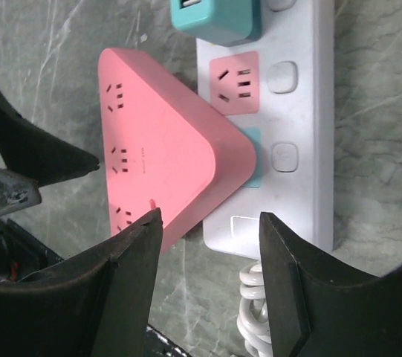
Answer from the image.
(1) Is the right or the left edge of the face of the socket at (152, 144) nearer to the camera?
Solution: the right edge
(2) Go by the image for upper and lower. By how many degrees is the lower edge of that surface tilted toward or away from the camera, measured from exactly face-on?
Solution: away from the camera by 2°
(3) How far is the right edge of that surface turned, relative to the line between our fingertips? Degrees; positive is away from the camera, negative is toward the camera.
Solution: -42
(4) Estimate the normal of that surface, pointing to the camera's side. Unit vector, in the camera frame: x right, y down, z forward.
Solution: (-0.72, 0.09, -0.69)
